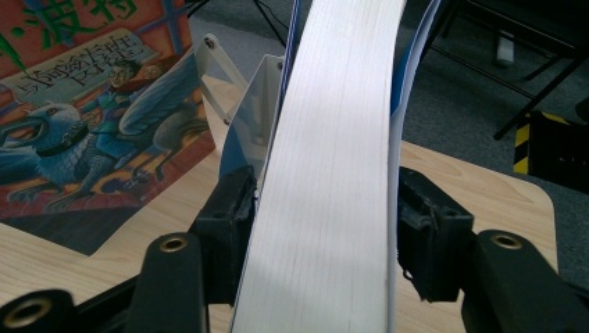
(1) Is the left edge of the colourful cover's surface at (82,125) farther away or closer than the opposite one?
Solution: closer
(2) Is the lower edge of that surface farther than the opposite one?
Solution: yes
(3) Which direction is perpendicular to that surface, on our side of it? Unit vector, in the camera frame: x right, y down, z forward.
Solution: [0.76, 0.60, -0.24]
